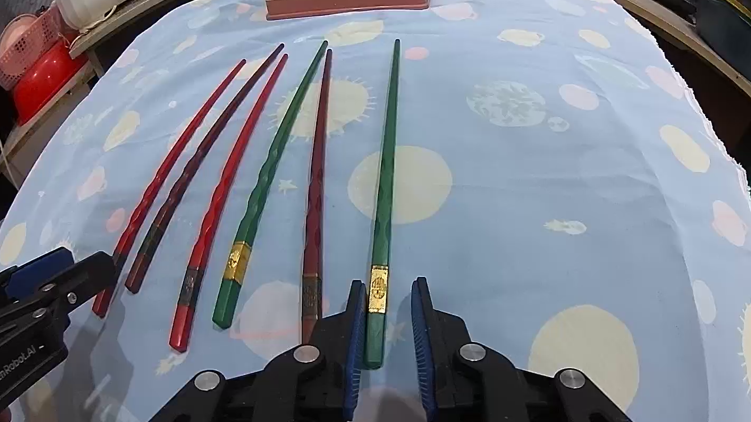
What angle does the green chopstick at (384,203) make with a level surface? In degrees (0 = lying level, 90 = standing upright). 1 deg
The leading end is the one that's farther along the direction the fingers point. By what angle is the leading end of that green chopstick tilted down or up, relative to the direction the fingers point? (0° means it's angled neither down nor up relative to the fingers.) up by 39 deg
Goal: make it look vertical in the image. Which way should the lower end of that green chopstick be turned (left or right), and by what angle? turn it right by 4 deg
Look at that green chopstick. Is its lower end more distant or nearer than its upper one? nearer
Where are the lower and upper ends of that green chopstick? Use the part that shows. (373,369) and (396,39)
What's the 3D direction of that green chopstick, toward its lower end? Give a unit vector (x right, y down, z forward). [-0.07, 0.81, -0.59]
